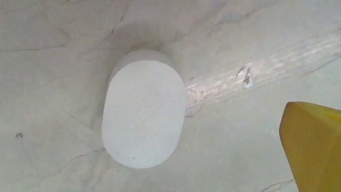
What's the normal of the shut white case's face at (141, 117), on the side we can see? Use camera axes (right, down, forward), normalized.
[0.15, 0.41, -0.90]
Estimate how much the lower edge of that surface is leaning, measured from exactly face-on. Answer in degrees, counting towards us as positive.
-28
